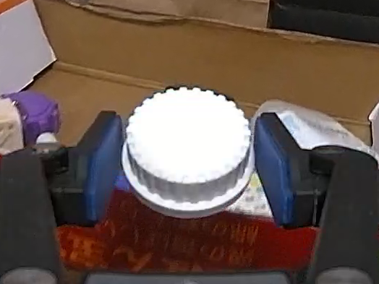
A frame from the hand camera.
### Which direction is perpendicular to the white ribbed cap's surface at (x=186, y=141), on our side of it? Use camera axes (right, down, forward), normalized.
(0.04, -0.62, -0.78)

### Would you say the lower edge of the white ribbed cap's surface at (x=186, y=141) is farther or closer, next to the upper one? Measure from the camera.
closer

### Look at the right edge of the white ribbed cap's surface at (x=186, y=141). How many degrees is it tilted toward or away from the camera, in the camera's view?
away from the camera by 2 deg

